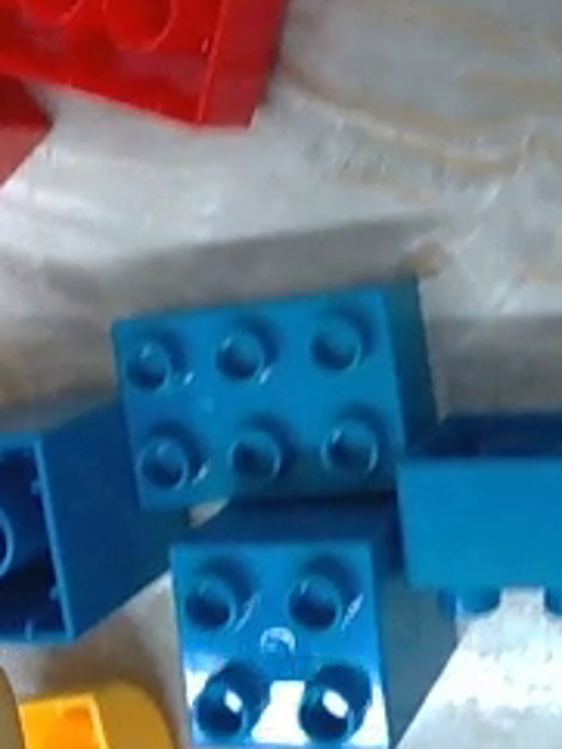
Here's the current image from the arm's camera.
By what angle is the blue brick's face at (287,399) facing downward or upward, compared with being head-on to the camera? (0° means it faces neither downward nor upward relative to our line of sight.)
Downward by 11 deg.
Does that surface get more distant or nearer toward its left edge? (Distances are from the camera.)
More distant.
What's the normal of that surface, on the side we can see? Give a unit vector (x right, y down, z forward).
x=-0.38, y=0.16, z=-0.91
